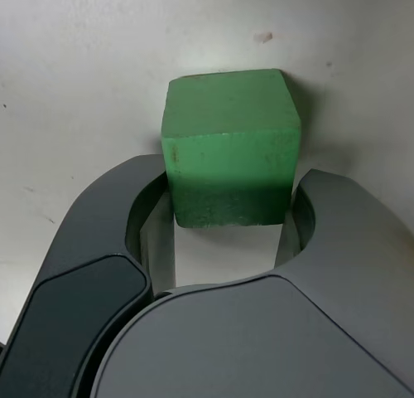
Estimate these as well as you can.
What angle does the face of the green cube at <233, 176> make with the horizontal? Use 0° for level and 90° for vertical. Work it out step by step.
Normal (right, down, forward): [0.00, 0.60, -0.80]
Up: [-0.12, 0.70, -0.71]
Result: 10 degrees
